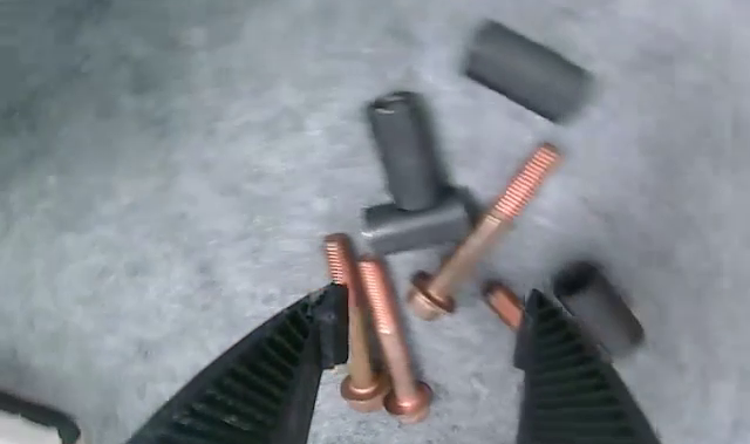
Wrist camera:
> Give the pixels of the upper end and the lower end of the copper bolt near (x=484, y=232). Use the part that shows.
(x=555, y=148) and (x=416, y=313)
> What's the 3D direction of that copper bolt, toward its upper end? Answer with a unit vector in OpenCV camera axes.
(0.58, -0.76, -0.28)
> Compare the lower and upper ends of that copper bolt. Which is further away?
Lower
